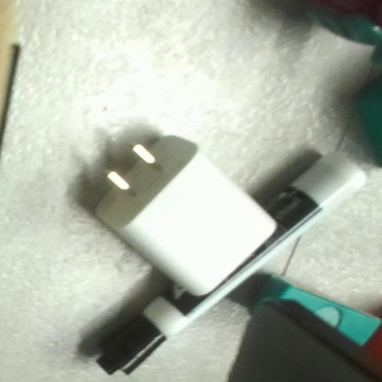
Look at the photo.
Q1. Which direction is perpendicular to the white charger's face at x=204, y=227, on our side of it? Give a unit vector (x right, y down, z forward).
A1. x=0.54, y=0.32, z=-0.78

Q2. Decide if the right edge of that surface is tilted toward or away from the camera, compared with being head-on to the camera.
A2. Away

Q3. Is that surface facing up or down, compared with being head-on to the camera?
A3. Down

